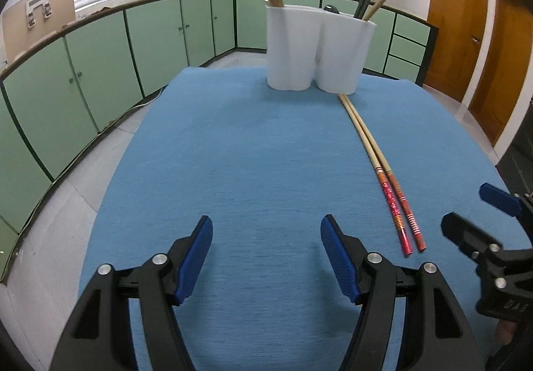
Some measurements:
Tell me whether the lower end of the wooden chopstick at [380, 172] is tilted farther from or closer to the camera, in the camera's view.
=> closer to the camera
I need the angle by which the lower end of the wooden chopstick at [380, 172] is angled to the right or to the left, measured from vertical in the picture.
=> 23 degrees to the right
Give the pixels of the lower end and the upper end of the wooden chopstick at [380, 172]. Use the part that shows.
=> [408, 255] and [339, 94]
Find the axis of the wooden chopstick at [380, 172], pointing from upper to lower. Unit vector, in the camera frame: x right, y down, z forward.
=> x=0.00, y=0.80, z=-0.60
